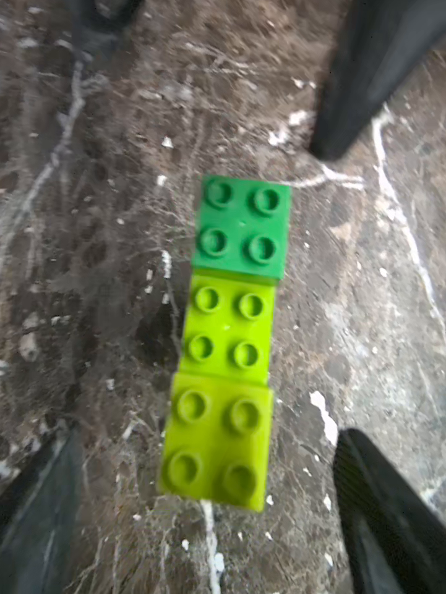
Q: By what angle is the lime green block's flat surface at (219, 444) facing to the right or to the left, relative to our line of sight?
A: 0 deg
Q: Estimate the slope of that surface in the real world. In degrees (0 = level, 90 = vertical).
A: 2 deg
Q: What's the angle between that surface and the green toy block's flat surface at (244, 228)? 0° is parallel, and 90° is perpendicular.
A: 4 deg
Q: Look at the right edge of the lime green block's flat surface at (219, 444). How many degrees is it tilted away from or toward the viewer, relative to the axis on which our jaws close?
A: 3 deg toward
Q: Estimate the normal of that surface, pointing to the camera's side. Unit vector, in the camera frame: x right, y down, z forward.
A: [0.00, -0.14, -0.99]
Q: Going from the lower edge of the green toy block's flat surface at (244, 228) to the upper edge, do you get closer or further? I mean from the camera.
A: Further
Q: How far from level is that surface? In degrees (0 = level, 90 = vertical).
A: 3 deg
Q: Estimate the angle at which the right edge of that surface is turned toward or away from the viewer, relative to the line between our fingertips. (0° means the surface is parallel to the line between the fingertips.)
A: 4 deg toward
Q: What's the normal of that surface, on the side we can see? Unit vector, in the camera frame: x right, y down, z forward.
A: [-0.01, -0.08, -1.00]
